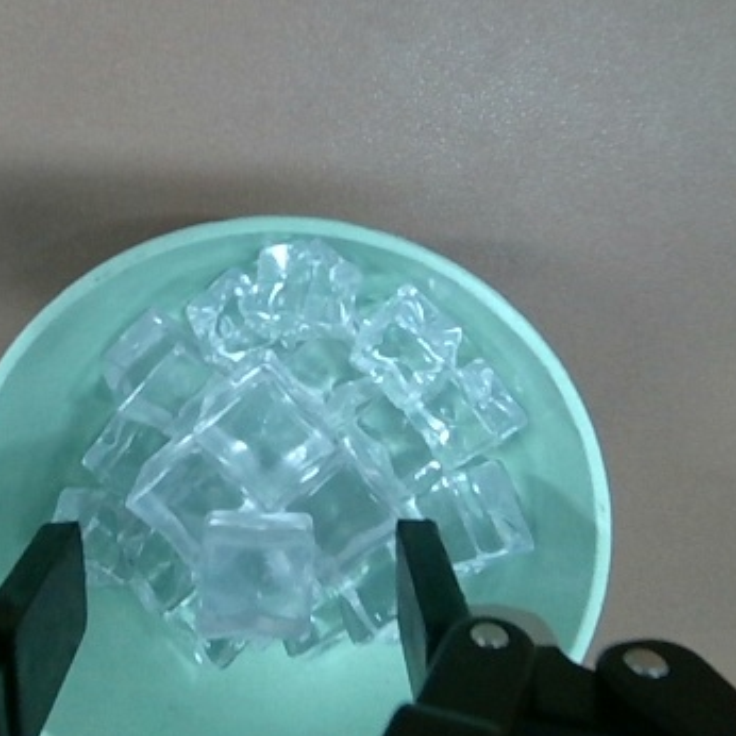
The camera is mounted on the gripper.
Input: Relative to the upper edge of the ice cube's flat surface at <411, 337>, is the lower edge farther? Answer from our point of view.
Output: yes
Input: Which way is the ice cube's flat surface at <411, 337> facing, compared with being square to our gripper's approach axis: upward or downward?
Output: downward
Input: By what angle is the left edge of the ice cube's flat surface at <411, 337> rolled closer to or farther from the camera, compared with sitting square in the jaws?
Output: farther from the camera by 7°
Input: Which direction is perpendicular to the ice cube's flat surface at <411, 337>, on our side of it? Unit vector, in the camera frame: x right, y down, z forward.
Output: x=-0.03, y=0.40, z=-0.92
